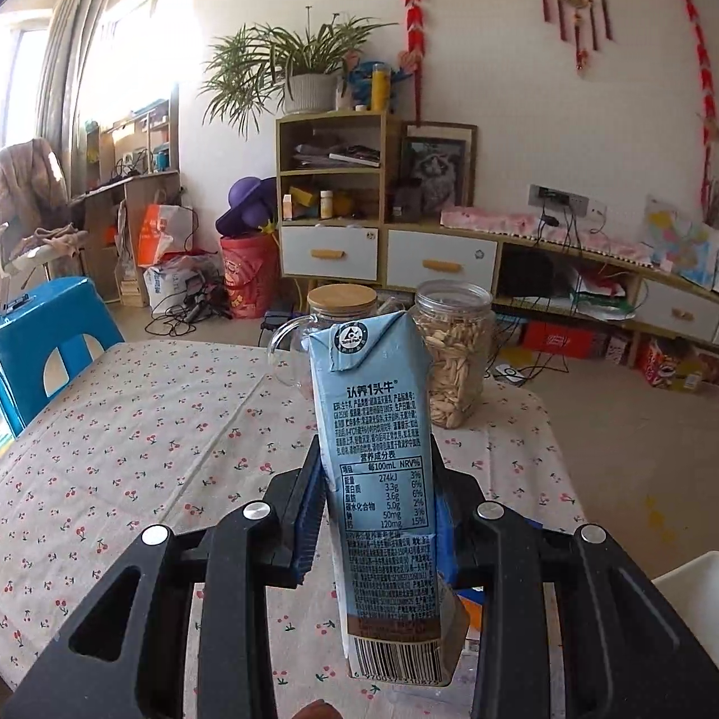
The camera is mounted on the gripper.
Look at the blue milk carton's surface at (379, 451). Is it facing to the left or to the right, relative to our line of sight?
Left
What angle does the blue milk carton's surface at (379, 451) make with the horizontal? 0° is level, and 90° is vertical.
49 deg
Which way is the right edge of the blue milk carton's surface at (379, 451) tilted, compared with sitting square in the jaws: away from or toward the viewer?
Toward
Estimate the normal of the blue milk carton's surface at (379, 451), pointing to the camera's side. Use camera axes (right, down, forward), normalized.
x=-0.26, y=-0.21, z=-0.94
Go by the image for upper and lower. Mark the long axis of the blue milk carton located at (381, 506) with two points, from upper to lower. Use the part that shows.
(363, 314) and (400, 691)
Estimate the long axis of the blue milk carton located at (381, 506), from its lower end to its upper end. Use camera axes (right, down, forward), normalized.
x=-0.08, y=-0.96, z=0.27
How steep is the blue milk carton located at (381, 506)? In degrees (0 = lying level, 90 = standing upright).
43 deg
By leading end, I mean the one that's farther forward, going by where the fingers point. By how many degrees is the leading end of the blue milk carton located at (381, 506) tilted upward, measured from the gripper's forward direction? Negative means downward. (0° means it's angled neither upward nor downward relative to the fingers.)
60
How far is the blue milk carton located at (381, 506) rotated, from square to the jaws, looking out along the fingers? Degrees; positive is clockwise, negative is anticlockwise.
-7
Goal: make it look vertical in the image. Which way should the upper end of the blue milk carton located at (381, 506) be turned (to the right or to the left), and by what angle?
Turn it 6 deg right
